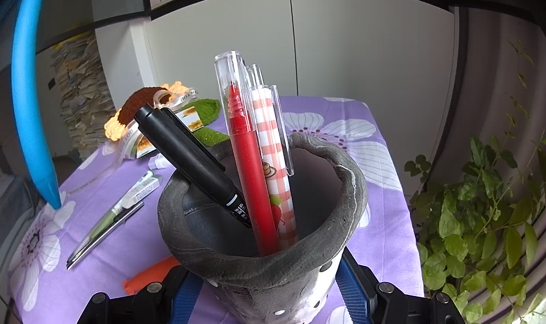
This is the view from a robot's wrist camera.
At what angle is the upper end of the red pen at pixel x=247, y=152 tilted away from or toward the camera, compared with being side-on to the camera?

6° toward

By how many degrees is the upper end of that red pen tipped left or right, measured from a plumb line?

1° left

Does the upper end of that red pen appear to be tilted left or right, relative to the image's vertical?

left

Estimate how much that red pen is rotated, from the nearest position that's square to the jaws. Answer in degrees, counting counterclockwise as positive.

11

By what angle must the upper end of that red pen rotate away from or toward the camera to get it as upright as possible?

turn it 27° toward the camera

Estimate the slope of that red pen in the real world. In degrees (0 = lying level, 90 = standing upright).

63°

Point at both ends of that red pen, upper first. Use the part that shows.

x=228, y=51 and x=269, y=254

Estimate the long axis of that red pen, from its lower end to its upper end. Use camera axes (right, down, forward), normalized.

[-0.18, -0.97, -0.14]

